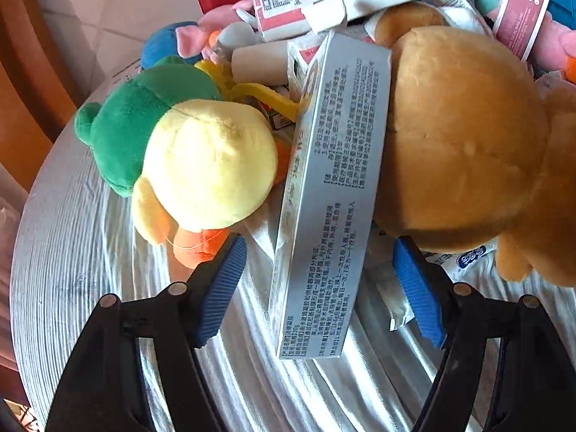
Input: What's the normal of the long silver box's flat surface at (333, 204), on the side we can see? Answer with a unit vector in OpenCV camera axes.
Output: [0.10, 0.18, -0.98]
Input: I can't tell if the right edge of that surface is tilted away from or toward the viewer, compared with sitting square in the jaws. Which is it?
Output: away
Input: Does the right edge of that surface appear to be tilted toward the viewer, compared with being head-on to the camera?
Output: nope
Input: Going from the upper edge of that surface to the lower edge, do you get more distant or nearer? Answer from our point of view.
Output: more distant
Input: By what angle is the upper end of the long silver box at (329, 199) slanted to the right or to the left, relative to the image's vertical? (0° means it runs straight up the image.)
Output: 9° right
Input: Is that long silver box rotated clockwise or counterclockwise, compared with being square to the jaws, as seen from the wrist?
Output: CW
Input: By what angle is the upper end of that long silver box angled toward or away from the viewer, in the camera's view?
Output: 7° toward
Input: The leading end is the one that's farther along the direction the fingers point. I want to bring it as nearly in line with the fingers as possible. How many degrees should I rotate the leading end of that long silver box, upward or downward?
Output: turn it 73° down
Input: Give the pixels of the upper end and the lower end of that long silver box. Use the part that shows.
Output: (353, 33) and (301, 363)
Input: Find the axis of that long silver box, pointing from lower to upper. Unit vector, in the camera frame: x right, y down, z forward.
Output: [0.14, -0.98, -0.16]
